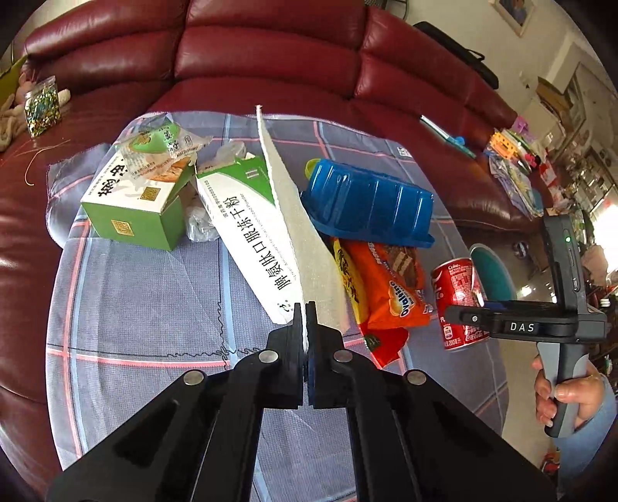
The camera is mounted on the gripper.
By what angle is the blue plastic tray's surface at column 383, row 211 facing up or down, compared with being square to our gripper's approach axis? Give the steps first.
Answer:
Normal (right, down, forward): [0.27, 0.31, -0.91]
Fingers: [-0.04, -0.26, 0.96]
Result: 3 degrees down
